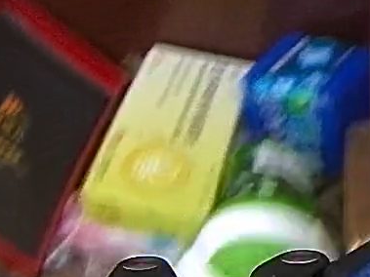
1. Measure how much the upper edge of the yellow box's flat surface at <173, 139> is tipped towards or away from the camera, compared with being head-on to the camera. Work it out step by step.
Normal (right, down, forward): [-0.04, -0.75, -0.66]
Result: 49° away
